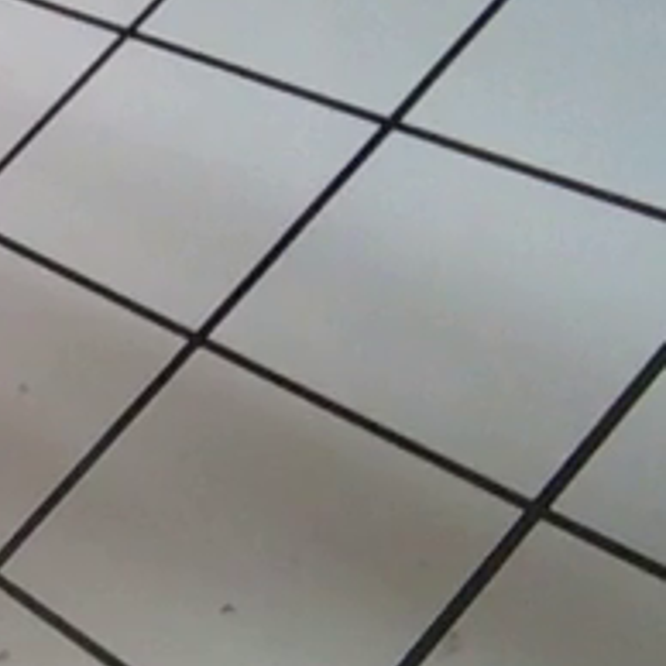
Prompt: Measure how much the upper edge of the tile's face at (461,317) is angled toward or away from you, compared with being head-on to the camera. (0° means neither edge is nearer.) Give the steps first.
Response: Normal (right, down, forward): (-0.02, -0.56, -0.83)
Result: Away from me by 35°

